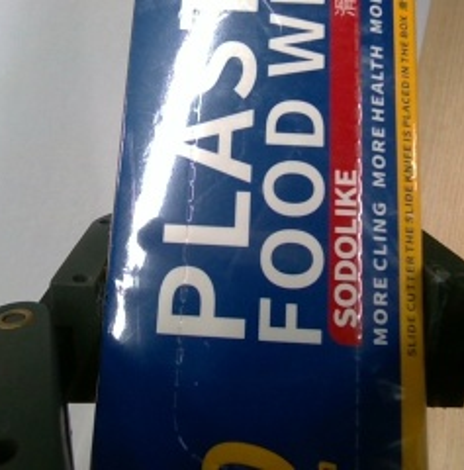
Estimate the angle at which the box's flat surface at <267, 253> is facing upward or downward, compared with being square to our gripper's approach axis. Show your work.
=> Normal (right, down, forward): x=0.01, y=-0.20, z=-0.98
Fingers: x=-0.06, y=-0.30, z=0.95
Result: 29 degrees up
